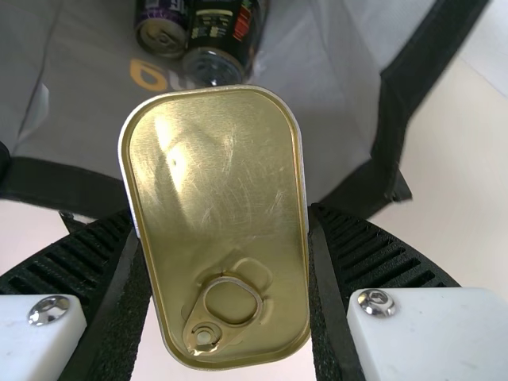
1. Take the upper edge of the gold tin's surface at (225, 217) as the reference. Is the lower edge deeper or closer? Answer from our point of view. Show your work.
Normal (right, down, forward): x=0.08, y=0.13, z=-0.99
Result: Deeper
